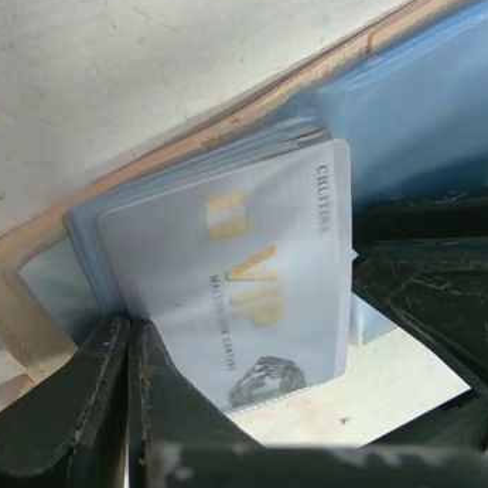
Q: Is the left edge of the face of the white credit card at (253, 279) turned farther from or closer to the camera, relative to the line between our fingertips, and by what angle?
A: closer by 16°
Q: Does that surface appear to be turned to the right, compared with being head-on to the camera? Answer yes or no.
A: yes
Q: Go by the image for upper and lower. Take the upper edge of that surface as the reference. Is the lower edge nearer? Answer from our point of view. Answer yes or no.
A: no
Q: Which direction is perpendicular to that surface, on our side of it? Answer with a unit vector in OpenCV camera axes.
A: (0.37, 0.59, -0.72)
